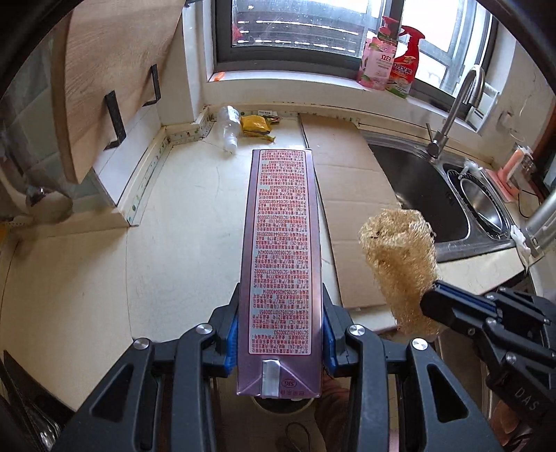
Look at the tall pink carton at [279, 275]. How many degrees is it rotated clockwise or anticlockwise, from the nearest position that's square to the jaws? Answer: 2 deg clockwise
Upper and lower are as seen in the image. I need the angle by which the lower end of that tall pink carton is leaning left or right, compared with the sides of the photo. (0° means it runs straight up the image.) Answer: 2 deg left
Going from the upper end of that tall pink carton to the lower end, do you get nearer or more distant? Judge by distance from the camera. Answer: Nearer
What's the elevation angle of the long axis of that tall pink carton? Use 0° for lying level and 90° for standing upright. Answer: 10 deg
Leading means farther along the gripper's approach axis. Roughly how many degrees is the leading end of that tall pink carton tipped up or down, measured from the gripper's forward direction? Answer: 52 deg up
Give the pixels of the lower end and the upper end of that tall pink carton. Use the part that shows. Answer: [275, 400] and [283, 148]
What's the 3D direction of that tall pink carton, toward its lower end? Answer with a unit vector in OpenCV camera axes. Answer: (-0.03, 0.90, -0.43)
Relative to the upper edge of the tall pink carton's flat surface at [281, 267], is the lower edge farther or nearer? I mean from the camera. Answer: Nearer
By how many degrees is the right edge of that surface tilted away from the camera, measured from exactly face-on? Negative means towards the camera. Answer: 0
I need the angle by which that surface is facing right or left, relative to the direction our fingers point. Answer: 2 deg left
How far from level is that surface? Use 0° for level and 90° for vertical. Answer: 11 deg
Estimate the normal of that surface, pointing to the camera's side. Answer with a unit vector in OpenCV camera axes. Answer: (-0.01, -0.43, -0.90)
